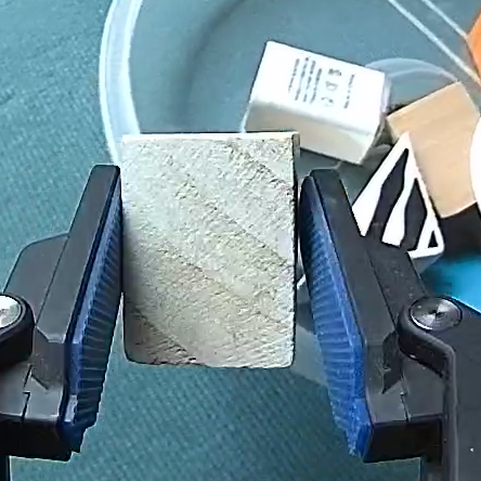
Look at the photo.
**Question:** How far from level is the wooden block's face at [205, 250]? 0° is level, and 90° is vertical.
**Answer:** 30 degrees.

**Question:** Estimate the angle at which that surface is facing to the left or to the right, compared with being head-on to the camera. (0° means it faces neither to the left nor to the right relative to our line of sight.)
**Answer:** 8 degrees to the left.

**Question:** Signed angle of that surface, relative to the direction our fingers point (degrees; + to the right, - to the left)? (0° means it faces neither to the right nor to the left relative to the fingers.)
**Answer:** -10

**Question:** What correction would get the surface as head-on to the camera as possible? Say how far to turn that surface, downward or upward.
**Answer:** Turn it 4 degrees upward.

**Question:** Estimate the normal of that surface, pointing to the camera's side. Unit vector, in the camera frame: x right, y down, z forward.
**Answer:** [-0.09, 0.06, -0.99]

